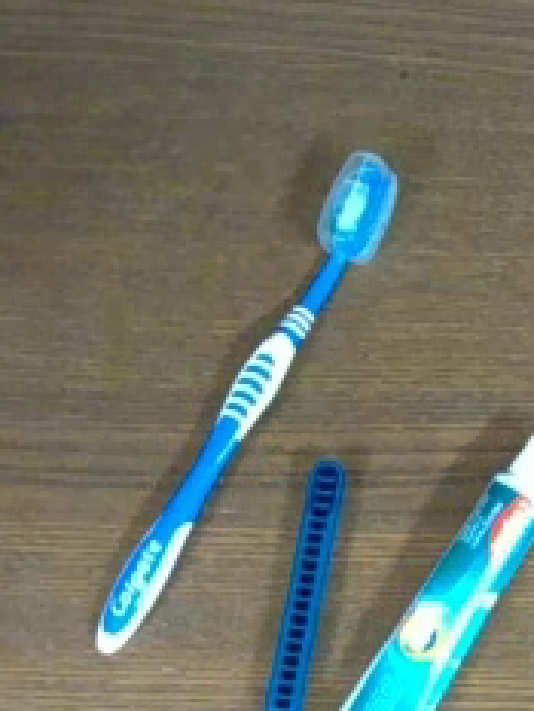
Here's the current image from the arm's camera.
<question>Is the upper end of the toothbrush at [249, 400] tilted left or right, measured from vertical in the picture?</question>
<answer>Right</answer>
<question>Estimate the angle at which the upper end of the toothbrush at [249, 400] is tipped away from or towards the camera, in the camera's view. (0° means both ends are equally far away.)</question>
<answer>7 degrees away from the camera</answer>
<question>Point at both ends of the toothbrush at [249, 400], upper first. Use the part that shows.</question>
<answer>[393, 165] and [97, 649]</answer>
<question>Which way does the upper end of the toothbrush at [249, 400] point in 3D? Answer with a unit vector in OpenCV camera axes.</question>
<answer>x=0.51, y=-0.85, z=0.16</answer>
